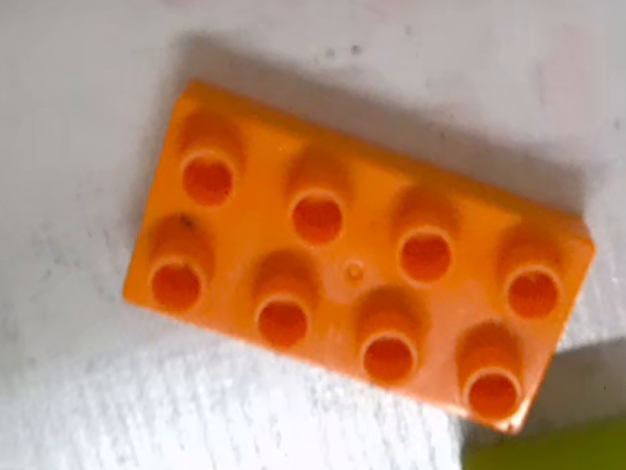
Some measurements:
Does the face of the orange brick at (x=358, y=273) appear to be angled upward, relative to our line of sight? No.
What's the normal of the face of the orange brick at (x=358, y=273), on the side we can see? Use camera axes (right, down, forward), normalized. (-0.02, 0.33, -0.94)
